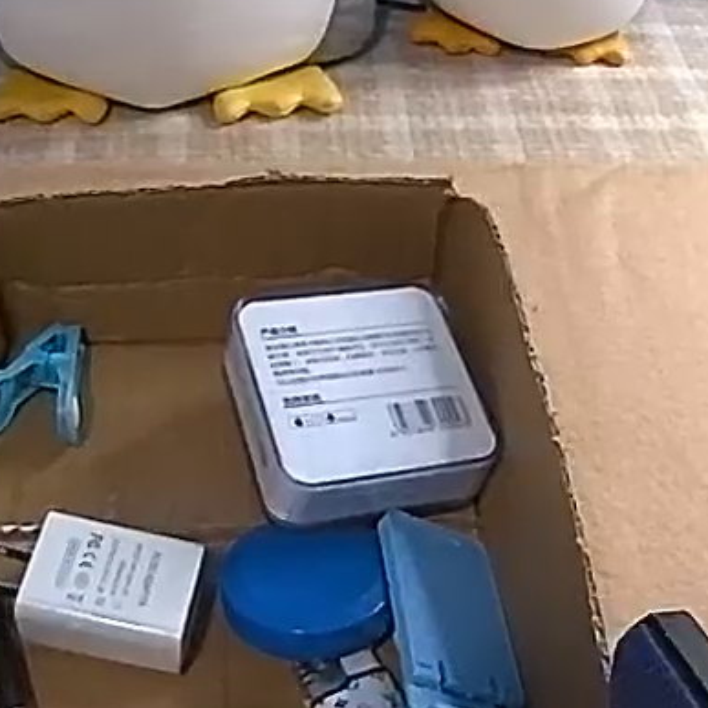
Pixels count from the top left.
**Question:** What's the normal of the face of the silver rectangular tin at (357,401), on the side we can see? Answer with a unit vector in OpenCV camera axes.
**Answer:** [0.22, -0.60, -0.77]

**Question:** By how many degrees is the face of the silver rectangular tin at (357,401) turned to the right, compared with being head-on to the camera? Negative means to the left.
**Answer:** 16

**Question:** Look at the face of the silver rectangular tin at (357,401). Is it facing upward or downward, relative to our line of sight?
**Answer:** Up

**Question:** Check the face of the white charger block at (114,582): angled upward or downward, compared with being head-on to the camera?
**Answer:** Up

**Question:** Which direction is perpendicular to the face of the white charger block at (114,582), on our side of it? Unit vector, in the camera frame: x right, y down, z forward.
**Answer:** [0.11, -0.67, -0.73]

